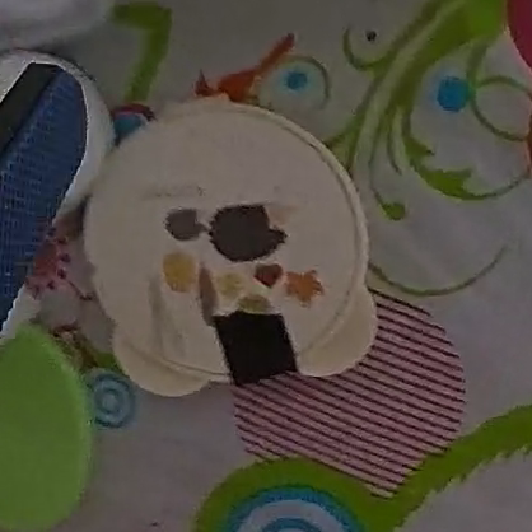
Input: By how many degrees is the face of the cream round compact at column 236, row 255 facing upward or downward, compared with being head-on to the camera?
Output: 2° down
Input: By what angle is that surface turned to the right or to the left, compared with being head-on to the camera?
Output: 14° left
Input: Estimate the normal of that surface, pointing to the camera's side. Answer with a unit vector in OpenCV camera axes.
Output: (-0.21, 0.05, -0.98)
